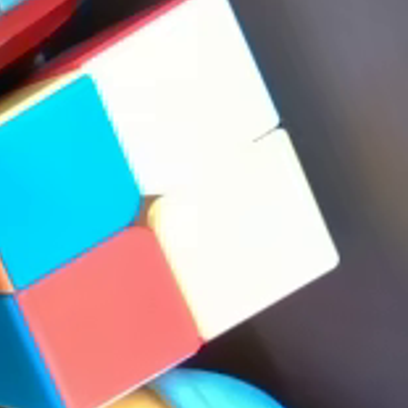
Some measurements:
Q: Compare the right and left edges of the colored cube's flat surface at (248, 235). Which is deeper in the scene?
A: The right edge.
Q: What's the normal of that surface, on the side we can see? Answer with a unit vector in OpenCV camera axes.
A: [0.63, -0.02, -0.77]
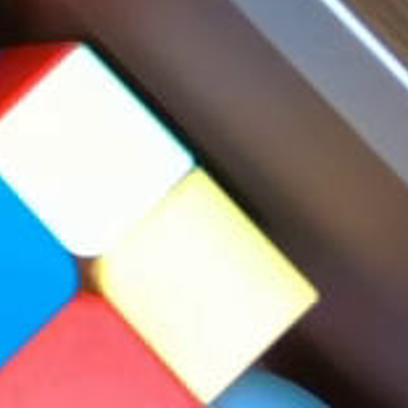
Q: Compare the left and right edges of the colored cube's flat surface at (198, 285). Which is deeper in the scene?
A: The right edge.
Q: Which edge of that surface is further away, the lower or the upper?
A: The lower edge.
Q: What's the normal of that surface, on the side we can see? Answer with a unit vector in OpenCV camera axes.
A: [0.55, 0.14, -0.82]
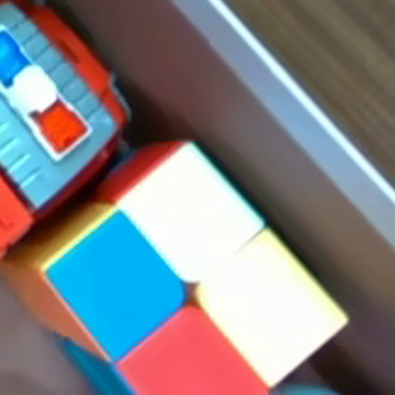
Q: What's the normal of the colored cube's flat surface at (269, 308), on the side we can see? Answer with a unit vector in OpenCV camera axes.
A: [0.42, 0.03, -0.91]
